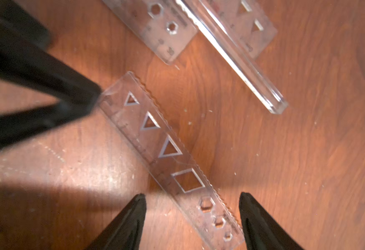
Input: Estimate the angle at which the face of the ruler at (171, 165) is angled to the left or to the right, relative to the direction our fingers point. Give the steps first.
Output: Normal (right, down, forward): x=0.11, y=0.18, z=-0.98
Fingers: x=0.09, y=-0.45, z=0.89
Result: Right by 12°
